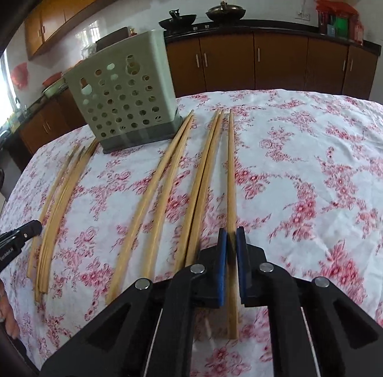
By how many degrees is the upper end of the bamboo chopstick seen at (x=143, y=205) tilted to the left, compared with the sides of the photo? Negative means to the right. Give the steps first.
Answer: Ends: upper (x=193, y=111); lower (x=110, y=305)
Result: -23
